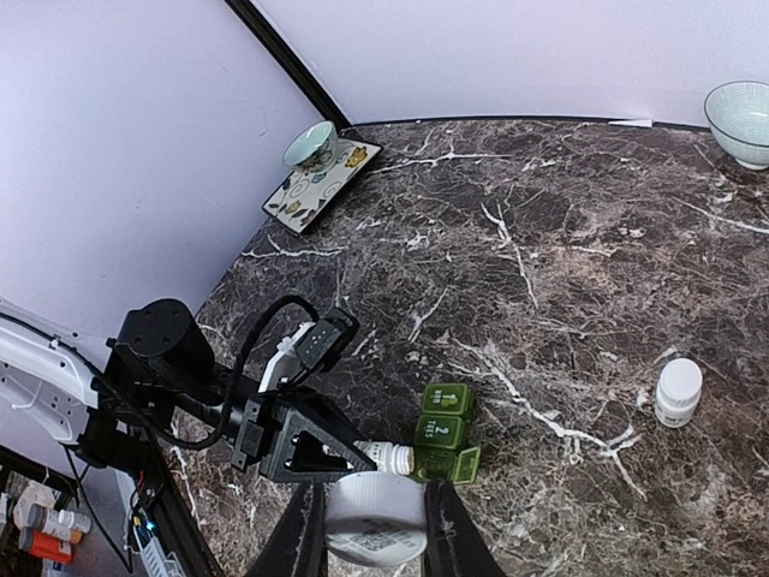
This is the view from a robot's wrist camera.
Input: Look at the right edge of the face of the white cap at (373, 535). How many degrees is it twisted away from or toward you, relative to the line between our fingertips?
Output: Toward by 1 degree.
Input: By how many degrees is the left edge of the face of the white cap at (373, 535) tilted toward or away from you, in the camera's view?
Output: Away by 3 degrees.
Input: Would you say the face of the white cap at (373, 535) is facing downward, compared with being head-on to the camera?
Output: Yes.
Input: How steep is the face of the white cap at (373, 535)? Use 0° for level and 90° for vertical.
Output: 65 degrees.
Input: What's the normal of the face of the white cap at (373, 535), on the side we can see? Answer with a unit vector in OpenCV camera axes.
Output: x=-0.01, y=0.36, z=-0.93
